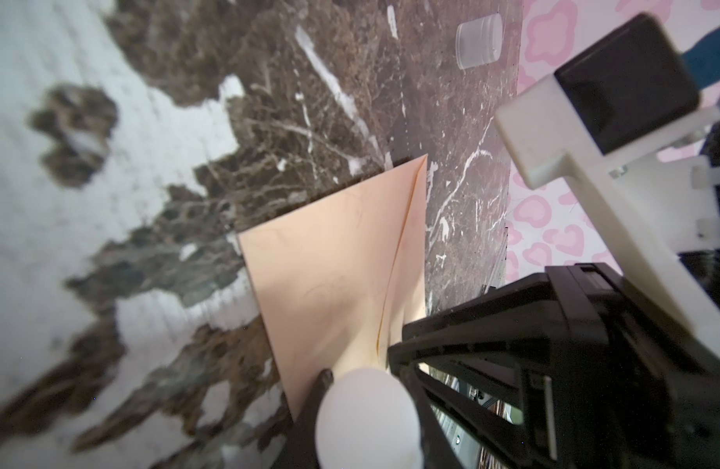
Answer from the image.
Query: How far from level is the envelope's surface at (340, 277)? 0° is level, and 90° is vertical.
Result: 1 degree
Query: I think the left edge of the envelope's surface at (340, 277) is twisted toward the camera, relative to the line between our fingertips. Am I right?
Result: yes
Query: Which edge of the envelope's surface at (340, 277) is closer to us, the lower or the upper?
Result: upper
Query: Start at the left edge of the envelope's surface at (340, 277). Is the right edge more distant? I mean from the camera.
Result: yes
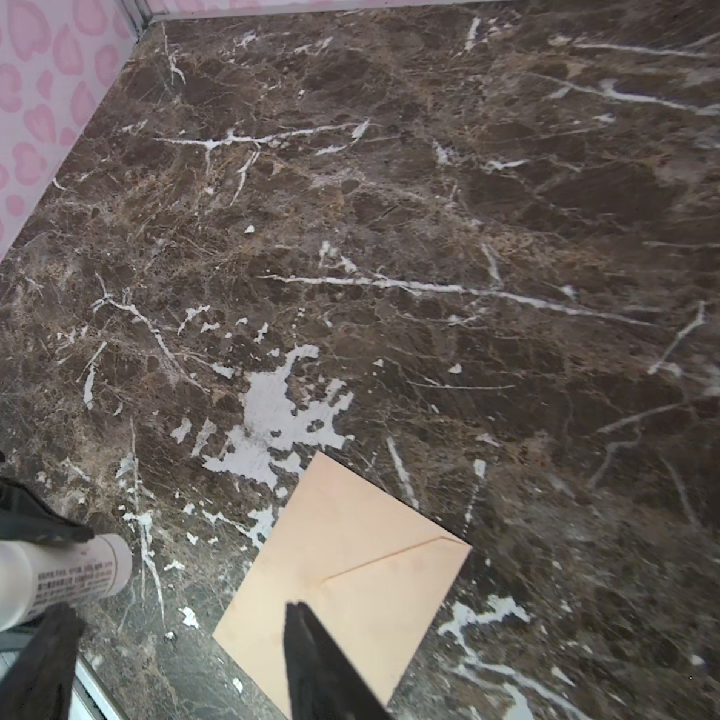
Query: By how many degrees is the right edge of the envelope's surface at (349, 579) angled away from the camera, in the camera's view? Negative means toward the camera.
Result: -6
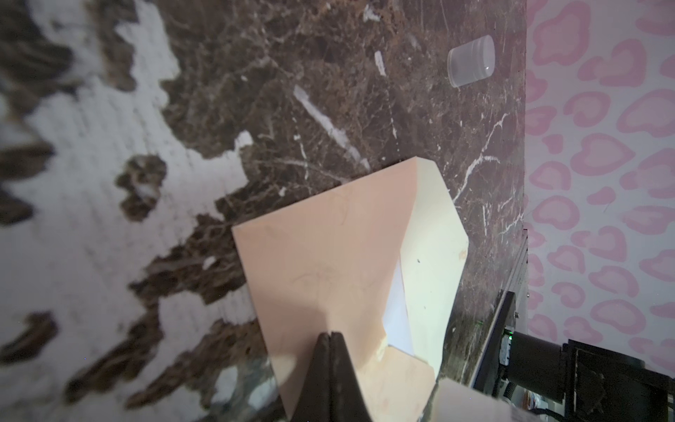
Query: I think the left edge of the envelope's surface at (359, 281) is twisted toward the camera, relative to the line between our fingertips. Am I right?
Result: yes
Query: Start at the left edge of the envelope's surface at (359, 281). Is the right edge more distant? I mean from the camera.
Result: yes
